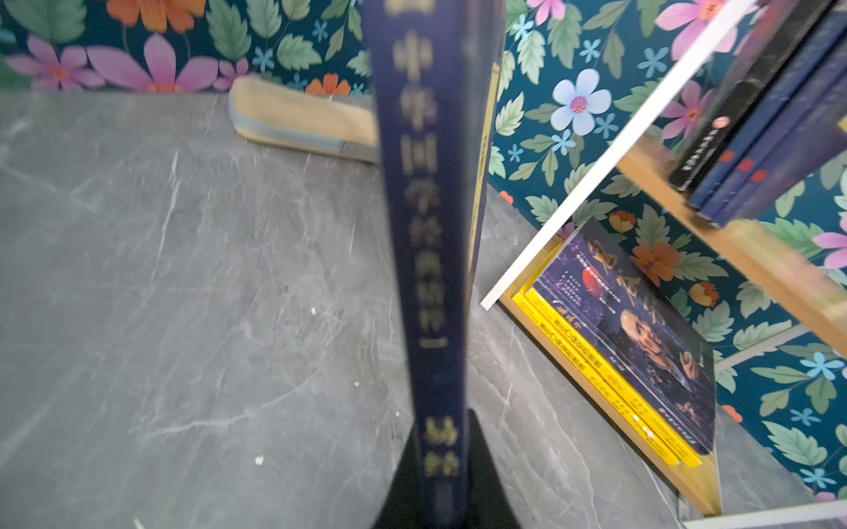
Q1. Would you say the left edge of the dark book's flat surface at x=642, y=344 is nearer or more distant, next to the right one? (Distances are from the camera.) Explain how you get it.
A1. Normal (right, down, forward): (0.34, -0.54, -0.77)
Result: Nearer.

